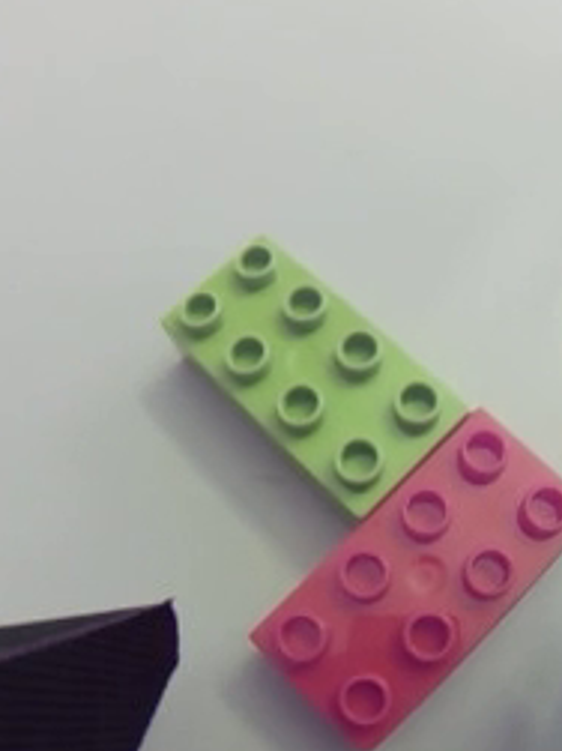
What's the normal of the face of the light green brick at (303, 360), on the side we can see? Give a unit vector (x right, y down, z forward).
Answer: (-0.17, -0.42, -0.89)
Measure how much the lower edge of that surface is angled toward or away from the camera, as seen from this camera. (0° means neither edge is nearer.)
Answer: 27 degrees toward.
